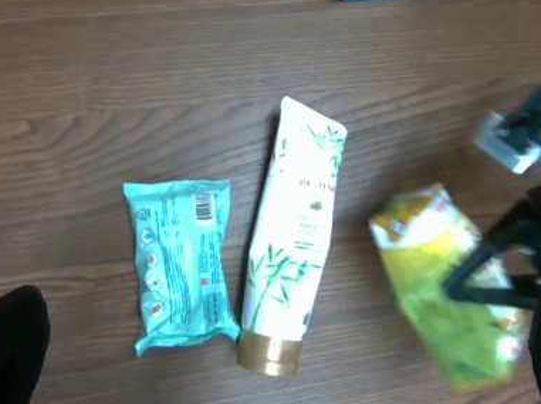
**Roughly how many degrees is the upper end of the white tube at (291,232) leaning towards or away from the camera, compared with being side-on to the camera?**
Away from the camera by 6°.

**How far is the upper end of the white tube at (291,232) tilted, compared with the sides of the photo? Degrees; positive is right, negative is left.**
10

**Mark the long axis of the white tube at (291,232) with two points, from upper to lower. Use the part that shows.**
(314,102) and (267,373)

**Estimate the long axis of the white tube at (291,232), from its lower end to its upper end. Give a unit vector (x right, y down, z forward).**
[0.18, -0.97, 0.16]

